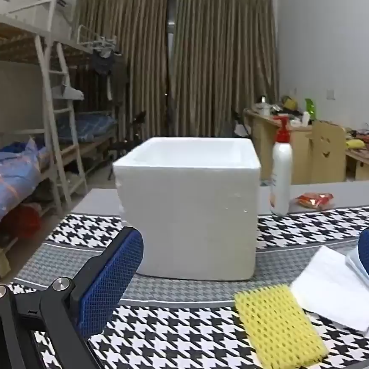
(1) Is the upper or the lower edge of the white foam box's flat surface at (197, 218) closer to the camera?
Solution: upper
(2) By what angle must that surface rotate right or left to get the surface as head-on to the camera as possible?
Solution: turn it 7° right
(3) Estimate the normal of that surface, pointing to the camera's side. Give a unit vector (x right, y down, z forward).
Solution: [-0.16, 0.35, -0.92]
